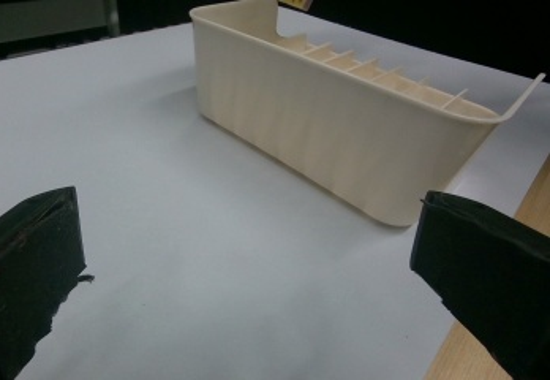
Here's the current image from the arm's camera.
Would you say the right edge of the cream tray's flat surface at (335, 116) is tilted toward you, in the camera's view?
Yep.
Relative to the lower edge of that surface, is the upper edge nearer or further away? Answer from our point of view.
Nearer.
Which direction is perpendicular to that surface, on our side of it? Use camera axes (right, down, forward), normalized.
[-0.63, 0.50, -0.59]
